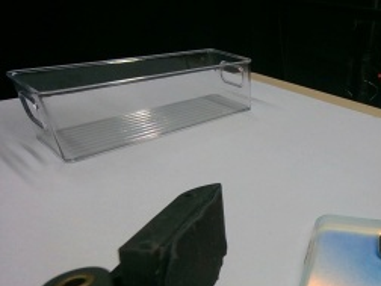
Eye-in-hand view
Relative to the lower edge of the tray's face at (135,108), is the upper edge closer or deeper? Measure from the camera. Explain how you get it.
Normal (right, down, forward): x=0.55, y=0.33, z=-0.77
Result: Closer.
